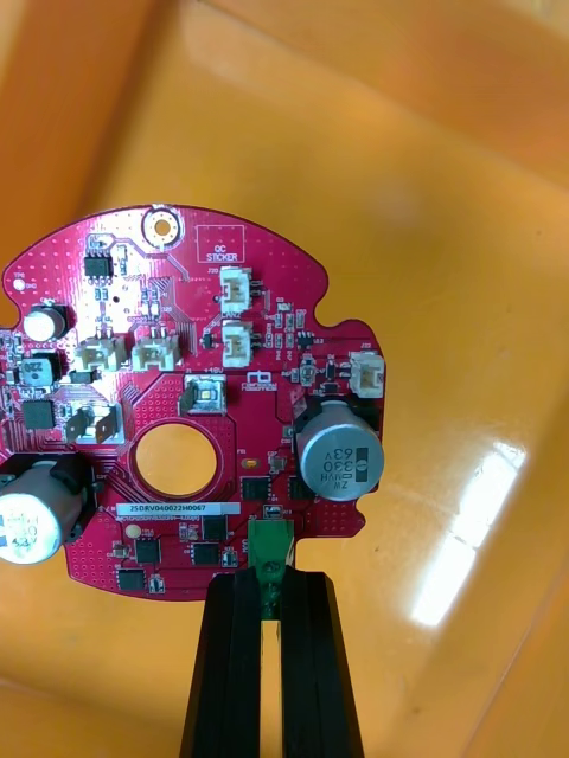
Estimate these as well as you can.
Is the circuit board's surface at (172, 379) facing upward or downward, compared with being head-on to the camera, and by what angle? 14° downward
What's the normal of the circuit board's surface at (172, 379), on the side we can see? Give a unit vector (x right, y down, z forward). x=0.07, y=0.24, z=-0.97
